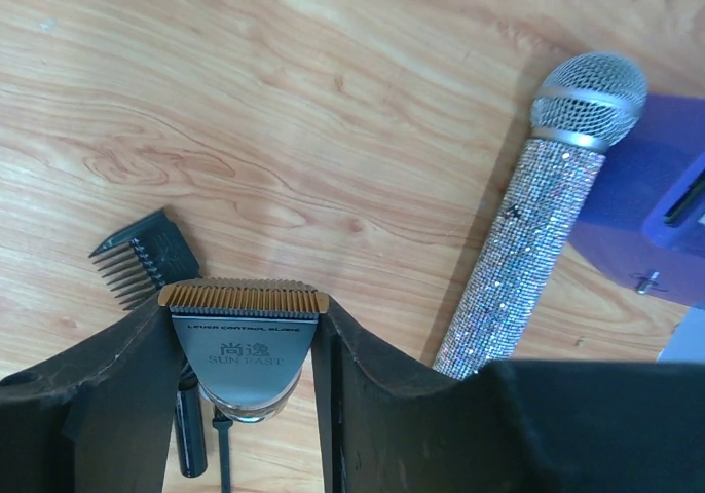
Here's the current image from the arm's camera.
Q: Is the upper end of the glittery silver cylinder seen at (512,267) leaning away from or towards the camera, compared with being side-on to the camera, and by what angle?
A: towards the camera by 7 degrees
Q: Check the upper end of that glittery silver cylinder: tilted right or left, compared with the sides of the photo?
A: right
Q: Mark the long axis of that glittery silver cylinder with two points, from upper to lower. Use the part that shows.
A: (565,143) and (461,382)
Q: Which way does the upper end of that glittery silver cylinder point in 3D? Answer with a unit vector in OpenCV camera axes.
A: [0.31, -0.93, -0.18]
